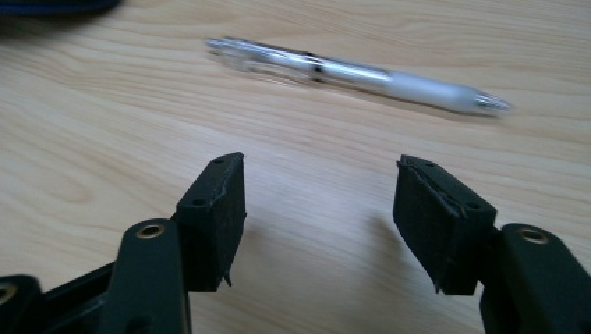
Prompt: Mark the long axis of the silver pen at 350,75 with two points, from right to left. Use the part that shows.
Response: 510,107 and 206,48

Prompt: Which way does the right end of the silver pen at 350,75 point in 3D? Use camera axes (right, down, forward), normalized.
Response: [0.95, 0.25, -0.18]

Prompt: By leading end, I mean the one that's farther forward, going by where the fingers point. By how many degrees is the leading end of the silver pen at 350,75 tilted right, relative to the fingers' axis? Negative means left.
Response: -75

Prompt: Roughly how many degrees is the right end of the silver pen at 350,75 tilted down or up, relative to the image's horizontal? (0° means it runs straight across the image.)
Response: 11° down.

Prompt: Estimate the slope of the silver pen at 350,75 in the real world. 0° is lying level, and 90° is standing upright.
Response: 1°.

